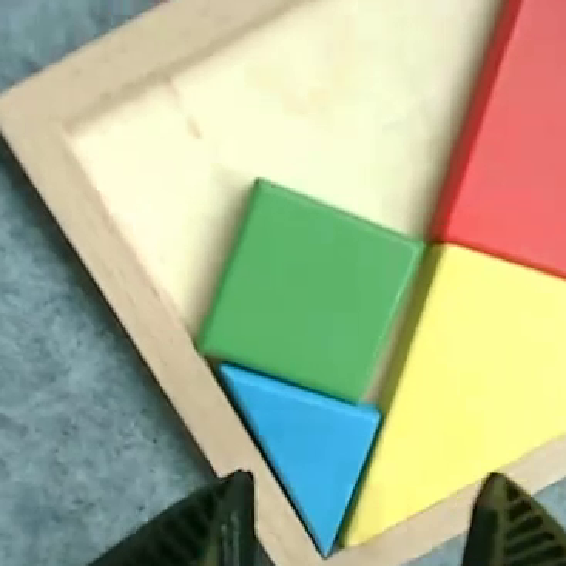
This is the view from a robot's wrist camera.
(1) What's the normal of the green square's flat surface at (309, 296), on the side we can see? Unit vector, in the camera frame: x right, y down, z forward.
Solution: [0.06, 0.12, -0.99]
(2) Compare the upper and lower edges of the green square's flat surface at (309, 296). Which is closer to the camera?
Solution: upper
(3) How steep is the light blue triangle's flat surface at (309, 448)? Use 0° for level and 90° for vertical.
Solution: 0 deg
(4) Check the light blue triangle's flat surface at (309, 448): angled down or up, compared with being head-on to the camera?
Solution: down
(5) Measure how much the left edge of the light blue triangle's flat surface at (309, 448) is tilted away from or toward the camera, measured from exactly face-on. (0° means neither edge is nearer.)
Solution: toward by 7 deg
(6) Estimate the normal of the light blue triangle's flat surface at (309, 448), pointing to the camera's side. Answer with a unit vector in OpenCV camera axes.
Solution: [0.07, 0.12, -0.99]
